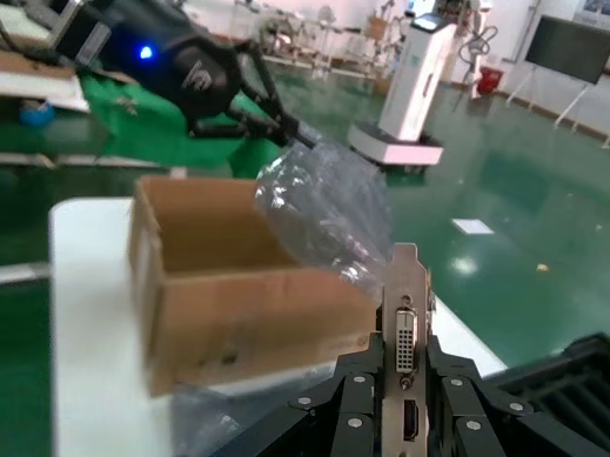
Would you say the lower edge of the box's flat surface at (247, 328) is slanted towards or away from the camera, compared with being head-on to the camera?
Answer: away
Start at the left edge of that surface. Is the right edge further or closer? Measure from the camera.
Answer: further
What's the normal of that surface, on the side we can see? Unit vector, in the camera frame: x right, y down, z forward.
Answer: (0.37, 0.52, -0.77)
